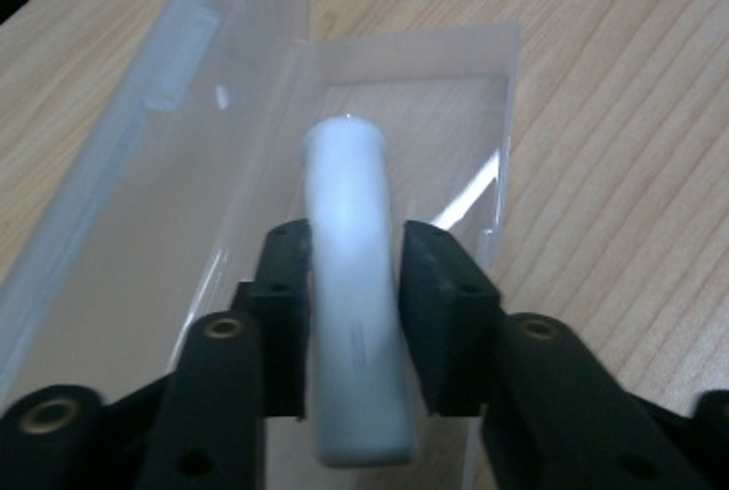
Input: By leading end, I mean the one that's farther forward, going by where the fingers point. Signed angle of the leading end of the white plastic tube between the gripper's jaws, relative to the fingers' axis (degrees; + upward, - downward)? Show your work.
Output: Ends: upper x=343, y=117; lower x=366, y=465
Axis, lower to upper (right, down, forward): (-0.07, -0.93, 0.36)
Fingers: (-0.10, -0.32, 0.94)
Result: 50
